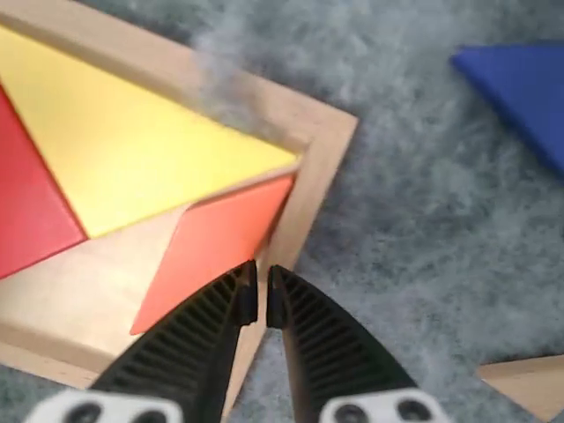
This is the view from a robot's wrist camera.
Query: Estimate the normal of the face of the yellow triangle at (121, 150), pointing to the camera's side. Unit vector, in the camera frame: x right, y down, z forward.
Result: (-0.03, 0.27, -0.96)
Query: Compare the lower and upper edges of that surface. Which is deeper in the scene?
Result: lower
